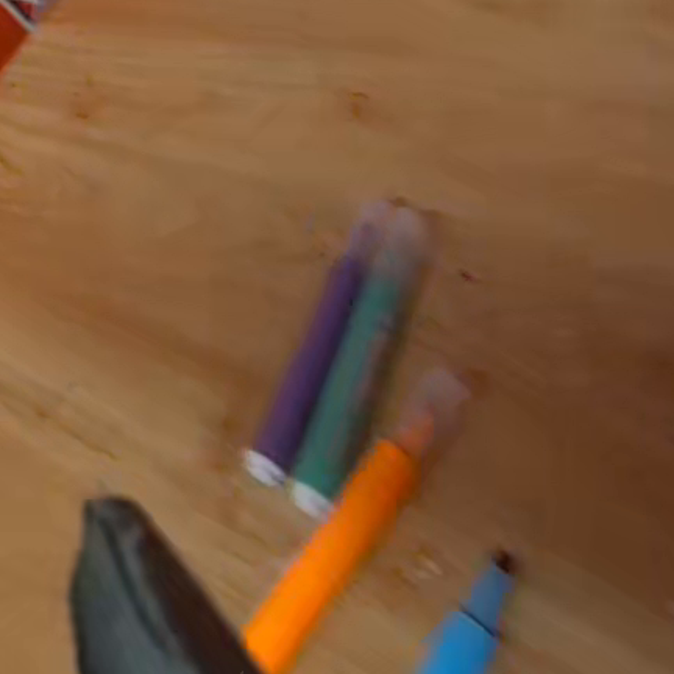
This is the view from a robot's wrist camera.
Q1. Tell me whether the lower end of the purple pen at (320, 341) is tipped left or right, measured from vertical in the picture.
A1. Left.

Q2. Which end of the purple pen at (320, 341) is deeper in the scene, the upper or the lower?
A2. The upper end.

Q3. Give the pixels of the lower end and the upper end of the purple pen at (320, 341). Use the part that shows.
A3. (259, 481) and (378, 203)

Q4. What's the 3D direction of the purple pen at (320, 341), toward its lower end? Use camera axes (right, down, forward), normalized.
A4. (-0.39, 0.81, -0.45)

